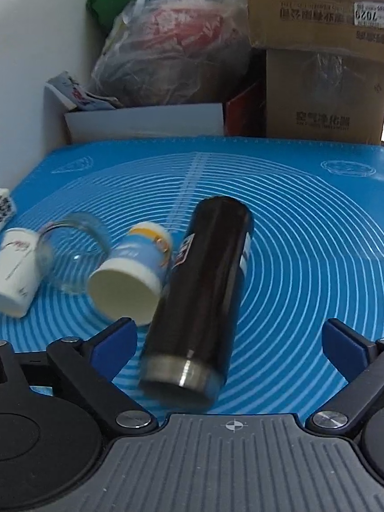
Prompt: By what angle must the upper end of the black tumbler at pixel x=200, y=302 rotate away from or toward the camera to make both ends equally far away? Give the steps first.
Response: Ends: upper x=228, y=197; lower x=174, y=406
Axis, lower to upper (right, down, forward): (0.23, -0.71, 0.66)
Result: turn it 39 degrees toward the camera

